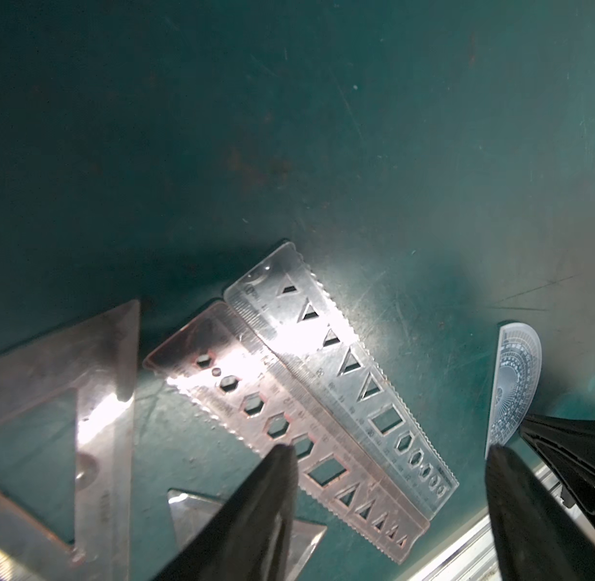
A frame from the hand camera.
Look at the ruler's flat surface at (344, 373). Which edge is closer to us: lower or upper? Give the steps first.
Normal (right, down, forward): [0.30, 0.29, -0.91]
Result: Upper
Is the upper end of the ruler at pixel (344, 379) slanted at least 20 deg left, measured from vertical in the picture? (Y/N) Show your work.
Ends: upper (252, 266); lower (445, 502)
Result: Y
